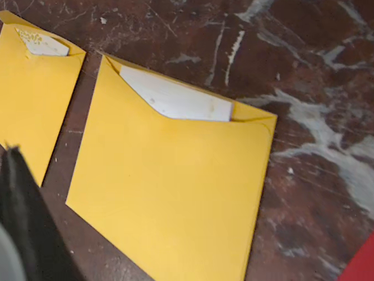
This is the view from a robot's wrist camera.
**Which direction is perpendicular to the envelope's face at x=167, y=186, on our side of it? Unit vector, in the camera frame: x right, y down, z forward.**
x=-0.44, y=-0.01, z=-0.90

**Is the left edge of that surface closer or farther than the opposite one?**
Farther.

